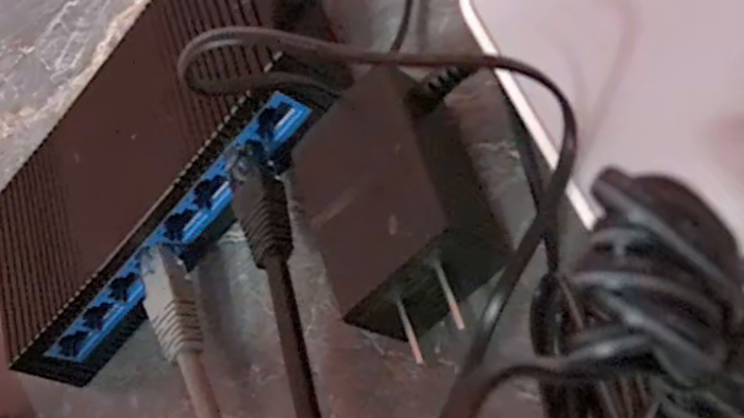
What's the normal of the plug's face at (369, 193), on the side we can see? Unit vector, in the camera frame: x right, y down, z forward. [-0.64, -0.30, -0.71]
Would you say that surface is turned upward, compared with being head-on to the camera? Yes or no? yes
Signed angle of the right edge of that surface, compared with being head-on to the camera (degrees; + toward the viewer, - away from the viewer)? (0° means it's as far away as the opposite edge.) 42
